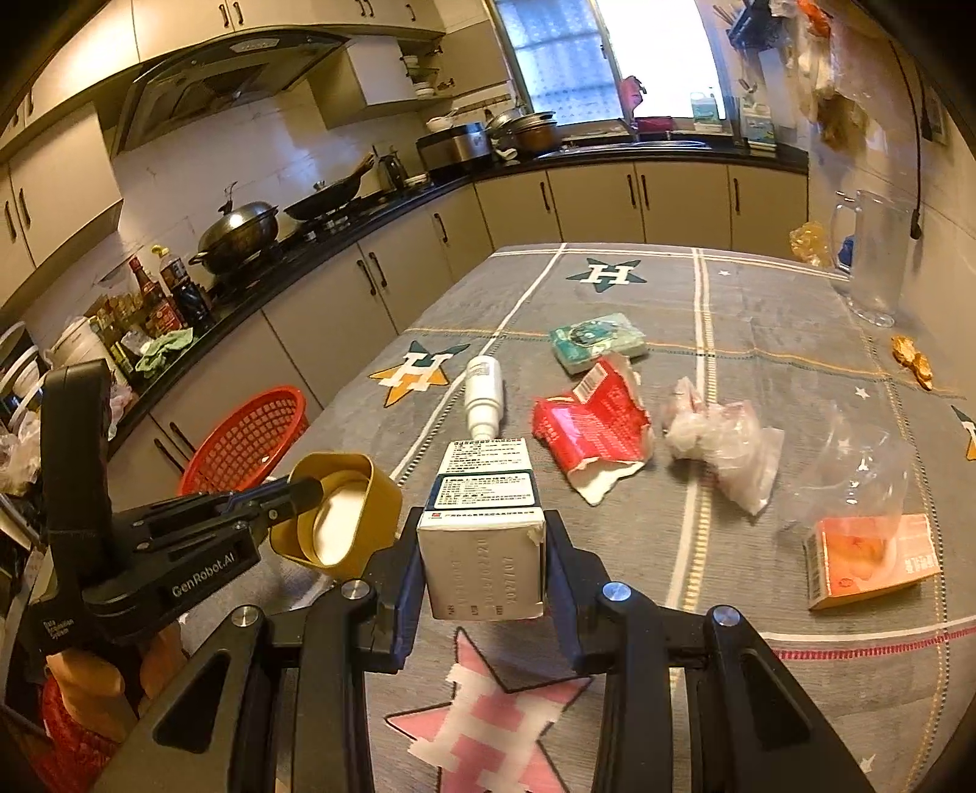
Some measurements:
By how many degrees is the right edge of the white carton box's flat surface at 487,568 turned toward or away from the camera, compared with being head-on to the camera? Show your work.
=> Normal (right, down, forward): x=-0.03, y=0.16, z=-0.99
Result: toward the camera by 2 deg
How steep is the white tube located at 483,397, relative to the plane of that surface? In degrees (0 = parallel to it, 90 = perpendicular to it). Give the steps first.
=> Ends: upper 482,355; lower 484,440
Axis, lower to upper (right, down, forward): x=-0.03, y=-0.73, z=0.68
Other normal: x=-0.03, y=0.16, z=-0.99
Result: 52 deg
